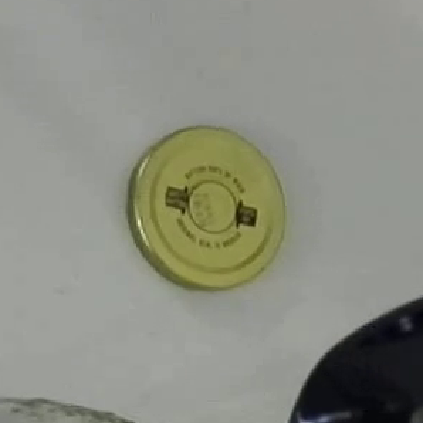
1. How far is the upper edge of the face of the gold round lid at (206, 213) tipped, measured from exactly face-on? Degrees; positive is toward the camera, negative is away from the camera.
-13
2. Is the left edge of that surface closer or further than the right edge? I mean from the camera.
closer
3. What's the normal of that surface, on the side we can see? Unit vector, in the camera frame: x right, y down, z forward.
(0.42, -0.21, -0.88)
